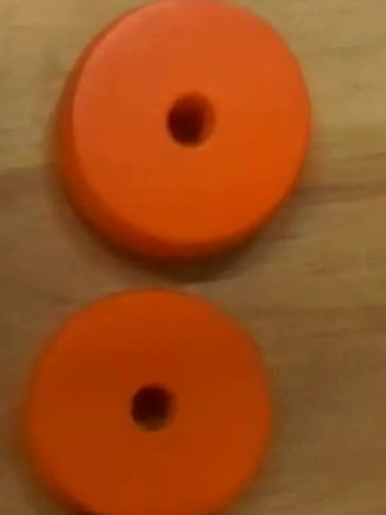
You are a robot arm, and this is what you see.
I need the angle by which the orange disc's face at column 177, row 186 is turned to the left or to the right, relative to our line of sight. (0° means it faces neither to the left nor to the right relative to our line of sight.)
13° to the right

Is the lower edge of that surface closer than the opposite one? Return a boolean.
true

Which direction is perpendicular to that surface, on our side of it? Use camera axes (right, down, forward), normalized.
x=0.24, y=-0.17, z=-0.96

